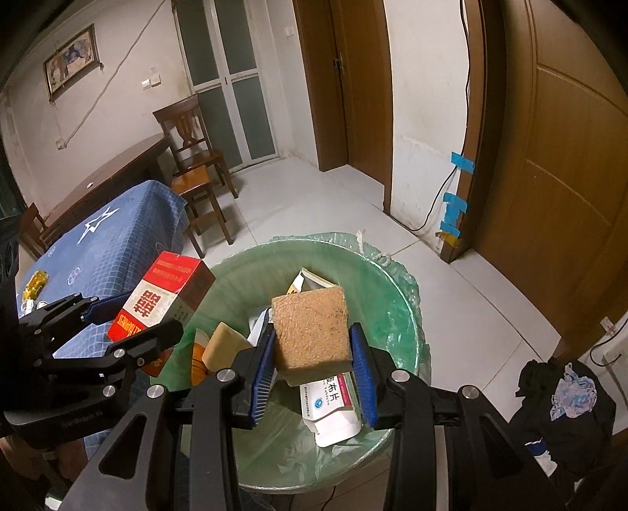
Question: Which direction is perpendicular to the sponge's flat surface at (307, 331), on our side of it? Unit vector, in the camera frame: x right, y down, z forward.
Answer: (-0.07, -0.52, -0.85)

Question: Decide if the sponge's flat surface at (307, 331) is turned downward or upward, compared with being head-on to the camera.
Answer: up

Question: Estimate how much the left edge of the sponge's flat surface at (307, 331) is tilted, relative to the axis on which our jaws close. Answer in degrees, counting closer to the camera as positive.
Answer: -4

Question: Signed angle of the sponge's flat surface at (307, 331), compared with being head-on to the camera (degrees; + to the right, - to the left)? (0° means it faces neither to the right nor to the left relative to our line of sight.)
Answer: -6

